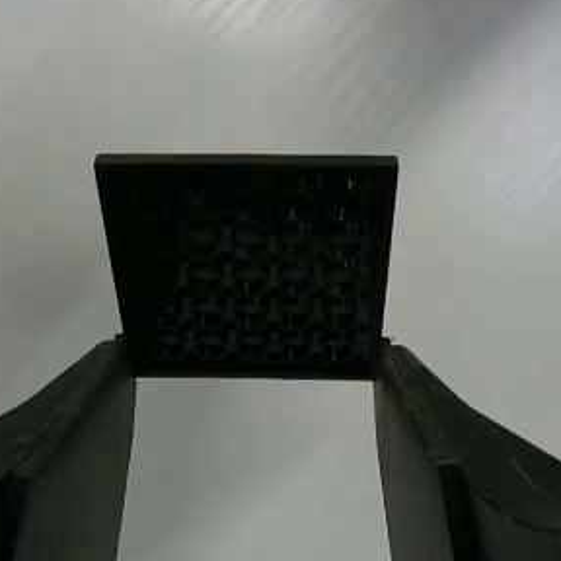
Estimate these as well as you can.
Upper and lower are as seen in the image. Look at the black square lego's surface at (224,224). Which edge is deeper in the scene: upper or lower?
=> Lower
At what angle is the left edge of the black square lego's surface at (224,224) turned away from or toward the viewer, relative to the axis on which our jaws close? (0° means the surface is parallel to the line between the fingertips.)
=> 2 deg away
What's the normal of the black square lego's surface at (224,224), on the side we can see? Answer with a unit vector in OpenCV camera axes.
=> x=-0.04, y=0.62, z=-0.78
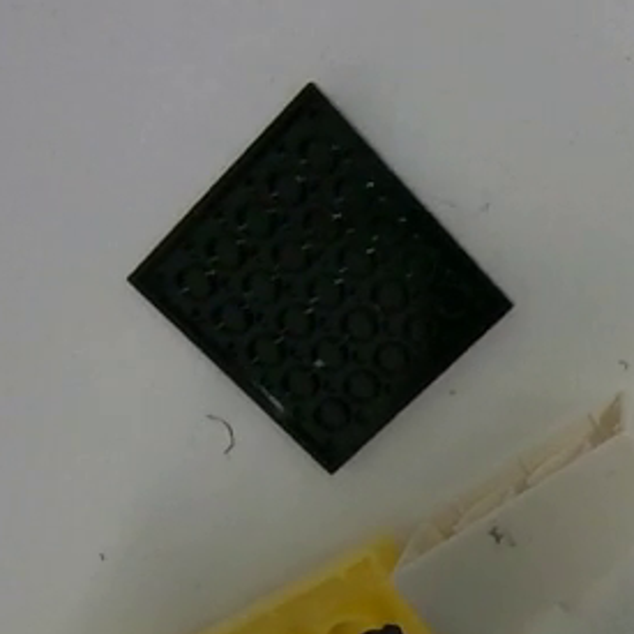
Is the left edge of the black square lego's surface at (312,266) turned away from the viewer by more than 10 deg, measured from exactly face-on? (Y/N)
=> Y
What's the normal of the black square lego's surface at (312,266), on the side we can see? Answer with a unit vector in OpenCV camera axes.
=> x=-0.32, y=0.13, z=-0.94
